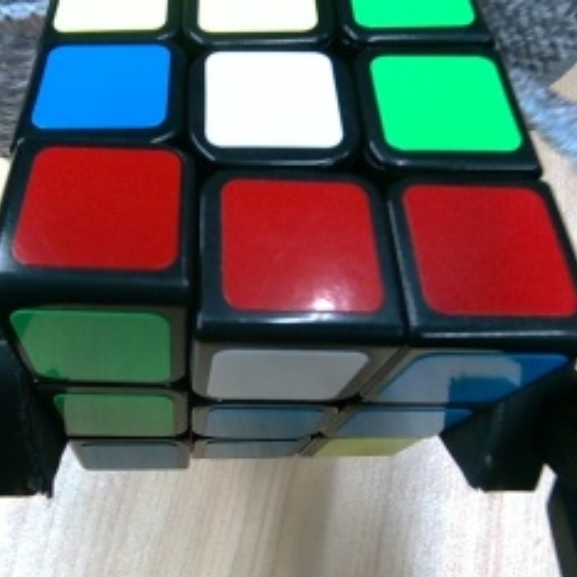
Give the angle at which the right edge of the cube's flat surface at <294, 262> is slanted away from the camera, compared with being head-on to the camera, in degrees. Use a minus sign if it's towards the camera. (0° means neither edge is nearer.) 12
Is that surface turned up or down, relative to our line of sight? Up.
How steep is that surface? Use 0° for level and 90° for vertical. 10 degrees.
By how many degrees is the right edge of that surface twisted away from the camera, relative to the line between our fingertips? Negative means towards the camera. 2
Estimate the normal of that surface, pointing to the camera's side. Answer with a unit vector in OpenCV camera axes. [0.17, -0.43, -0.89]
